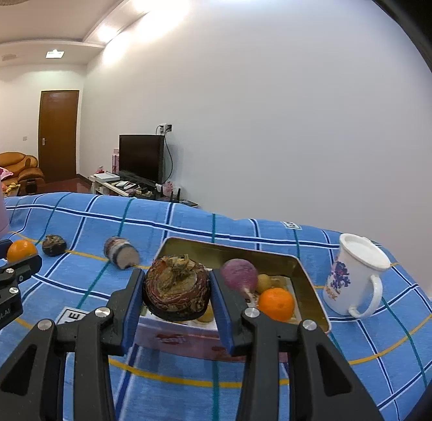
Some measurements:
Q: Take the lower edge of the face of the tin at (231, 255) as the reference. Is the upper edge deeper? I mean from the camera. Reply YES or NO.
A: NO
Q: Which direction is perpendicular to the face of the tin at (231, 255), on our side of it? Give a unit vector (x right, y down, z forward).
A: [-0.02, 0.40, -0.92]
